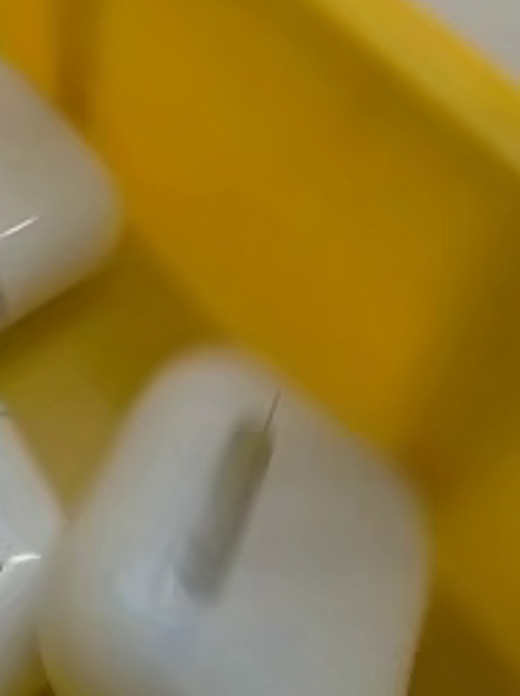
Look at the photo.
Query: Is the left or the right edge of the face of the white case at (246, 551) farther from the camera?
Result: right
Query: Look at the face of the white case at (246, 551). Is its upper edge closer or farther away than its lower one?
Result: farther away
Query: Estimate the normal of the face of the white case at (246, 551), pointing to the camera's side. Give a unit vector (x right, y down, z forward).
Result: x=0.15, y=-0.56, z=-0.82
